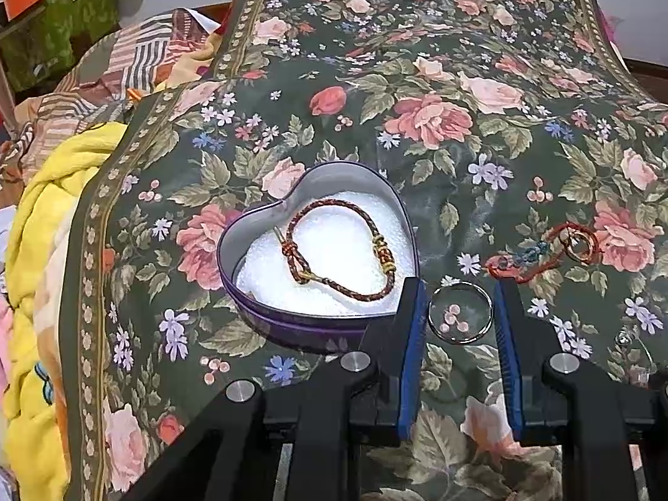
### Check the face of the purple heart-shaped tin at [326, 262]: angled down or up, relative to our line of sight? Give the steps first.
Normal (right, down, forward): [-0.18, -0.61, -0.77]
Result: Up

